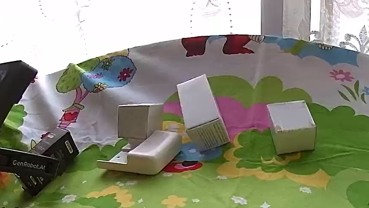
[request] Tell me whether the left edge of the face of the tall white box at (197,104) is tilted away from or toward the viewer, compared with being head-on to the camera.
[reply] away from the viewer
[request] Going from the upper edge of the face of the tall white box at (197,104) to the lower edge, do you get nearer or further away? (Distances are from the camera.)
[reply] nearer
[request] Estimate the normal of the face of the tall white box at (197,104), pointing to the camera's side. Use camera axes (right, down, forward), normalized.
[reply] [-0.38, -0.65, -0.66]
